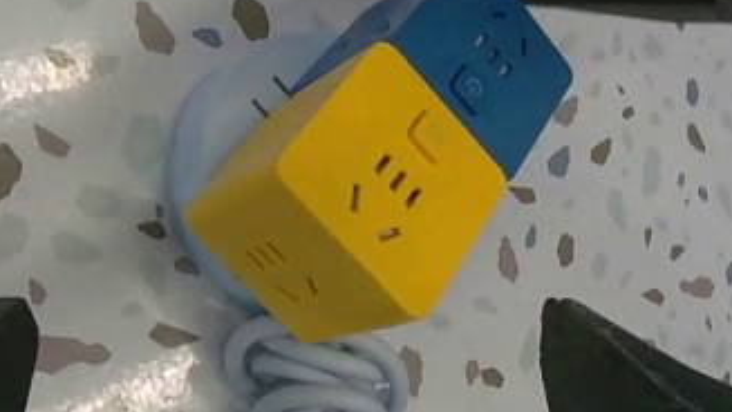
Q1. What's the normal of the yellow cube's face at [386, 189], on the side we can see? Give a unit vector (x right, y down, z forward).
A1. x=0.59, y=-0.19, z=-0.78

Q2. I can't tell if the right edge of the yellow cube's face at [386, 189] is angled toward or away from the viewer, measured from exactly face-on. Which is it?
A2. Away.

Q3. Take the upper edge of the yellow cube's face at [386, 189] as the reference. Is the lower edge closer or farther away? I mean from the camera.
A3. Closer.

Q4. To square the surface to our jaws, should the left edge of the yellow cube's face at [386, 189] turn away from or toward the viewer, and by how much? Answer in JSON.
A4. {"turn": "away", "degrees": 33}

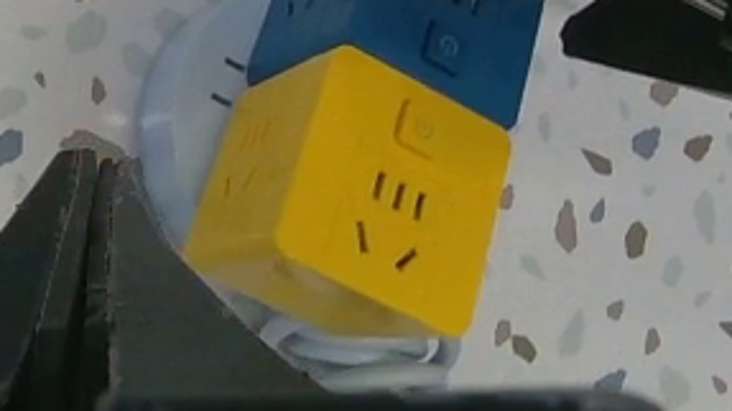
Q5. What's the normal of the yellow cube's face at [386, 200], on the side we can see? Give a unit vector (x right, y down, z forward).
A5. x=0.50, y=-0.11, z=-0.86

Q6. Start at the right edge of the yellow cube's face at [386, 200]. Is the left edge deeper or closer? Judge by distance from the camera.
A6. Closer.

